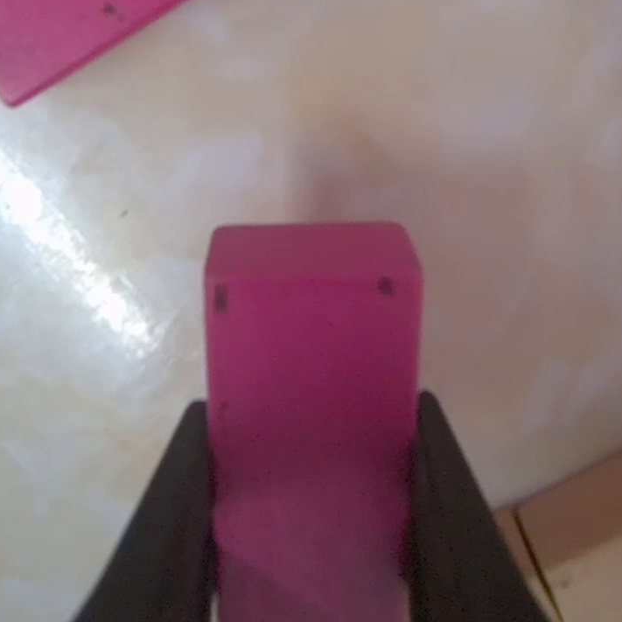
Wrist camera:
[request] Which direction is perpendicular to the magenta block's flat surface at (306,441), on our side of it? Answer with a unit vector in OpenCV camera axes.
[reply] [0.07, 0.46, -0.88]
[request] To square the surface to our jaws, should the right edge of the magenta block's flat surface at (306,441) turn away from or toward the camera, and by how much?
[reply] Turn it 3 degrees toward the camera
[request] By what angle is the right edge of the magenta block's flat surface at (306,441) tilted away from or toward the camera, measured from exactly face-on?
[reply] 5 degrees away from the camera
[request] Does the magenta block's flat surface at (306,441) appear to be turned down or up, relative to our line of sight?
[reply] Down
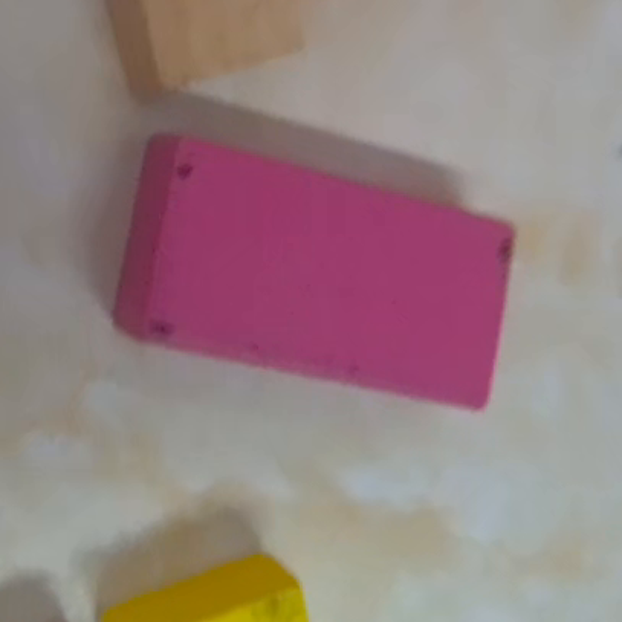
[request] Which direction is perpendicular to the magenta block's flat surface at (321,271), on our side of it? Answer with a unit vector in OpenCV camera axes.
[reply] [0.45, 0.16, -0.88]
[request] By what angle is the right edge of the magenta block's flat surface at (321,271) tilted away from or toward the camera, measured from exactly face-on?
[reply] 28 degrees away from the camera
